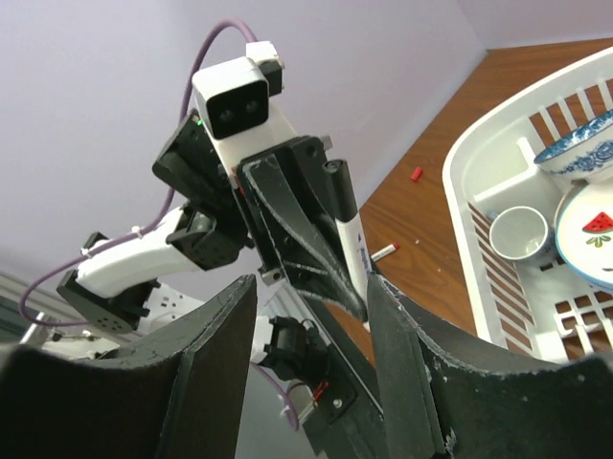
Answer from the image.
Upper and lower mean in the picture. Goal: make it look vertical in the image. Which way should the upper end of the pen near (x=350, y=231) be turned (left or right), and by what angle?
Turn it right by 12 deg
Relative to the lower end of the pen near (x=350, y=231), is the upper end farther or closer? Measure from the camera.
Closer
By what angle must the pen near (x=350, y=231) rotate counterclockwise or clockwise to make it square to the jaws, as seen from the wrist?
Turn it clockwise by 13 deg
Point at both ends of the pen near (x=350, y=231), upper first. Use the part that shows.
(x=334, y=159) and (x=365, y=303)
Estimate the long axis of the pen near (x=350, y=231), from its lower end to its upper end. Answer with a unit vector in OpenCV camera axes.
(-0.24, -0.80, -0.55)
